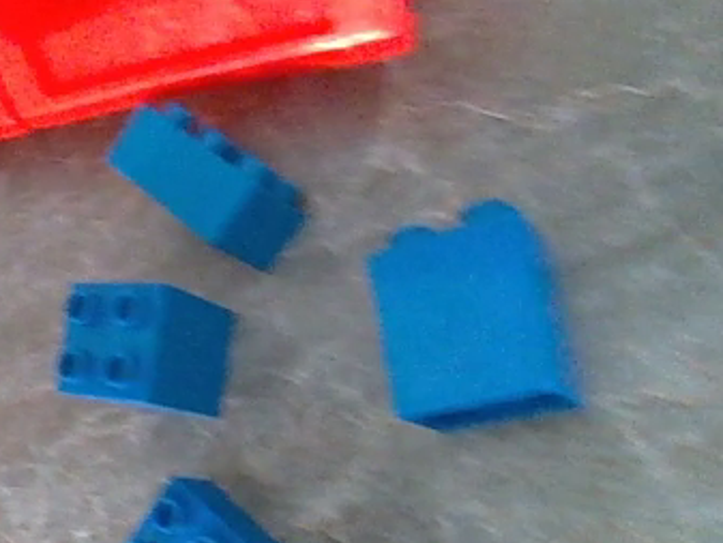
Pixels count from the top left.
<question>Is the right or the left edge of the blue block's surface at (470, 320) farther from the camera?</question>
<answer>Left</answer>
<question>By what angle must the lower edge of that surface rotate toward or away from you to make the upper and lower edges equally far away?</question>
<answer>Turn it away from me by 12 degrees</answer>
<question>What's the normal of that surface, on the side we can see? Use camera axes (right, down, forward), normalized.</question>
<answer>[-0.36, -0.24, -0.90]</answer>
